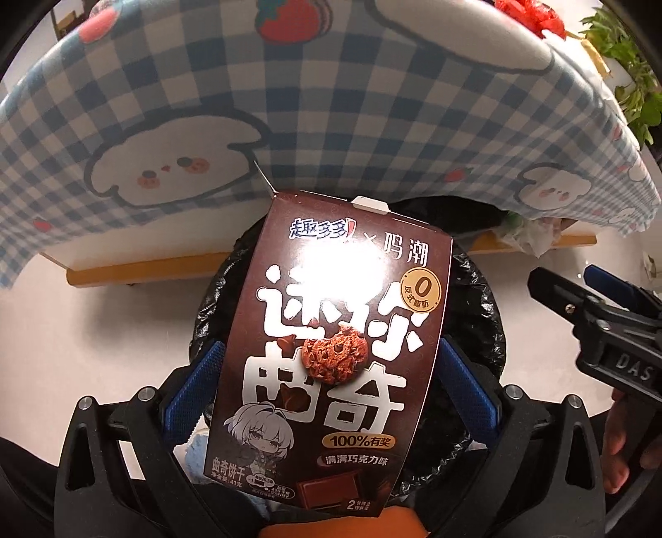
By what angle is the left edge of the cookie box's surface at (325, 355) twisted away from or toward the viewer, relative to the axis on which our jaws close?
1° toward.

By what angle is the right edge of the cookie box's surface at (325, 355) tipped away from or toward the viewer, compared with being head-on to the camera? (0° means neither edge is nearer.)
1° away.

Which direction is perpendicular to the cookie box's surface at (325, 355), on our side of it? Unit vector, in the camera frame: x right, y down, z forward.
x=0.04, y=-0.29, z=-0.95

